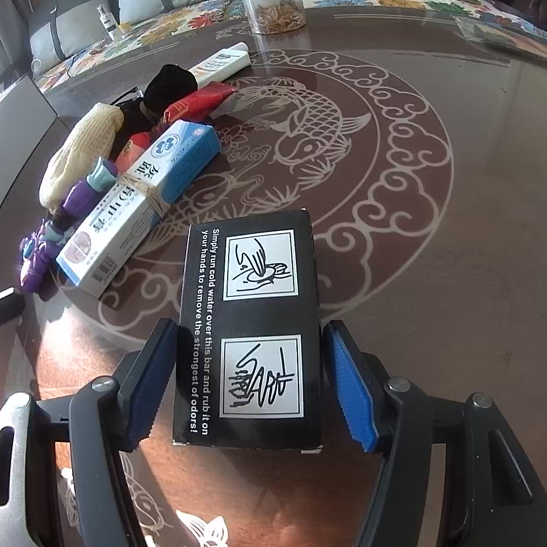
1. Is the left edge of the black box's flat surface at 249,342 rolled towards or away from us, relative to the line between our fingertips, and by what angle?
Away by 14 deg.
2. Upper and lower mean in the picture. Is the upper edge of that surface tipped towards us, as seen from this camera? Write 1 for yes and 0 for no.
0
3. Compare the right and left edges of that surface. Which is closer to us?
Right.
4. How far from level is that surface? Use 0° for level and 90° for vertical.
1 deg.
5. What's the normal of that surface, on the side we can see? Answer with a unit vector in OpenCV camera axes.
[-0.16, -0.42, -0.90]
